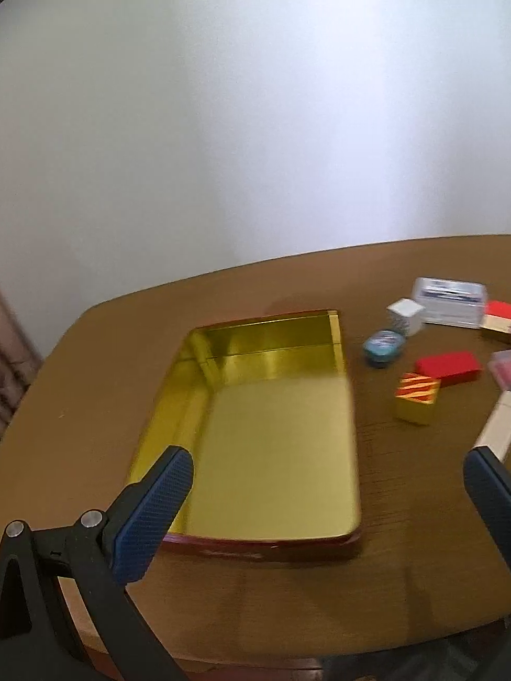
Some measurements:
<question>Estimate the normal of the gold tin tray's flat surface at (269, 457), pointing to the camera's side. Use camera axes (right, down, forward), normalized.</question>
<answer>x=-0.26, y=-0.76, z=-0.59</answer>
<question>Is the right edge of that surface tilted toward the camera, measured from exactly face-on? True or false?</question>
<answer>True.</answer>
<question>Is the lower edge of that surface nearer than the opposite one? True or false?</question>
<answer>True.</answer>
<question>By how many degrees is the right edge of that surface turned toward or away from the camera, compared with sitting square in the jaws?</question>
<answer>Toward the camera by 8 deg.</answer>
